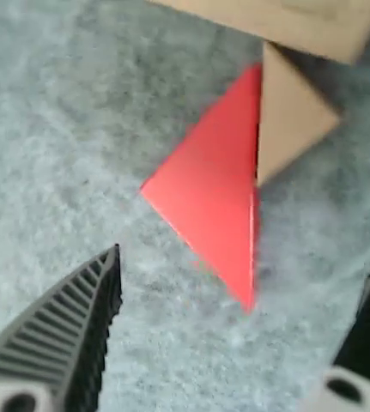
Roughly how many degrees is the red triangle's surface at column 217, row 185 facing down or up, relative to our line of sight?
Down by 18 degrees

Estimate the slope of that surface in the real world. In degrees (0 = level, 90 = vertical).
2 degrees

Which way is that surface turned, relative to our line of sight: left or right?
Left

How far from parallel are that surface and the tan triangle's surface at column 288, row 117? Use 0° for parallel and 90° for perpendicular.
1 degree

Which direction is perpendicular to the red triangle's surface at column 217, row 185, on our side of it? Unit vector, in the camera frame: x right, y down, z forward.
x=-0.37, y=0.34, z=-0.87

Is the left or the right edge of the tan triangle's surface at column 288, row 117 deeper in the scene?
The left edge

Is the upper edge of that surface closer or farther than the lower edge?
Closer

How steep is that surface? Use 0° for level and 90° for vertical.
2 degrees

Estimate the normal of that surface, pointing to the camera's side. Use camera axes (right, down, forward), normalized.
x=-0.38, y=0.34, z=-0.86

